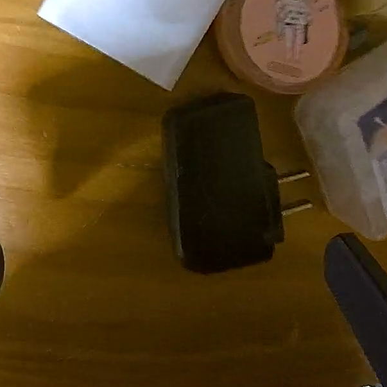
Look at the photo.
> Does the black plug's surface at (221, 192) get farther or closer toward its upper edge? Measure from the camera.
Closer
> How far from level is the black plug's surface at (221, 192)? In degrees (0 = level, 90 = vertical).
6 deg
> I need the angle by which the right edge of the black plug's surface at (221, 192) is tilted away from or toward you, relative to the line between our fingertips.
4 deg away from me
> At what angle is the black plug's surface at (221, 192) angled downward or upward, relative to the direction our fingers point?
10 deg upward
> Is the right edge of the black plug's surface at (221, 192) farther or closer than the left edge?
Farther
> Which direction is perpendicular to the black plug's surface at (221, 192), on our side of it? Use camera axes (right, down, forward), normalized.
(0.16, 0.27, -0.95)
